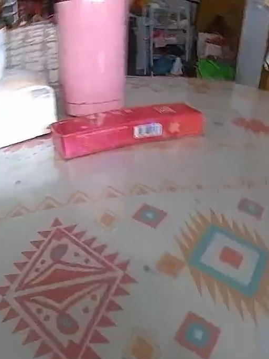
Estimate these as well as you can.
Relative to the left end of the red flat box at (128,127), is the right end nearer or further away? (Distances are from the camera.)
Further away

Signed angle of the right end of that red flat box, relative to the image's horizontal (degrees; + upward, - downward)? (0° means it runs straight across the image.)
10

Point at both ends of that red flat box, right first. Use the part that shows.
(203,118) and (54,144)

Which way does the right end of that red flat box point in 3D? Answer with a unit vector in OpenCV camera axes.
x=0.90, y=-0.23, z=0.38

